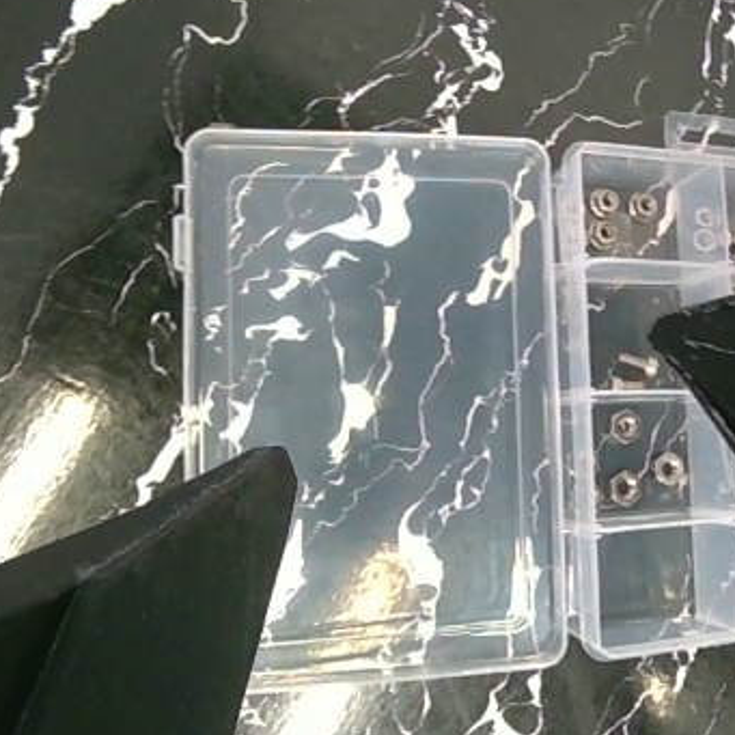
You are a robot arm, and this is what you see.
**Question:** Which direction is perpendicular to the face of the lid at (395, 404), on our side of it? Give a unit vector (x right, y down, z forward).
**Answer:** (0.15, -0.09, -0.98)

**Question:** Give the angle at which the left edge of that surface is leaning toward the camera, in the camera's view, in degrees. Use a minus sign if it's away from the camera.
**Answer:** 11

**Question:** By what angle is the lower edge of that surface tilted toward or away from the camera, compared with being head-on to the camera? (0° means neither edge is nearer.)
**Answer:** 3 degrees toward

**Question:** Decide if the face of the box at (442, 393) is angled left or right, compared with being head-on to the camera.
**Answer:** right

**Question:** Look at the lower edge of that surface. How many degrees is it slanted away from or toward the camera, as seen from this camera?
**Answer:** 3 degrees toward

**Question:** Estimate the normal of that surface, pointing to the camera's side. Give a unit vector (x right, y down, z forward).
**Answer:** (0.15, -0.09, -0.99)

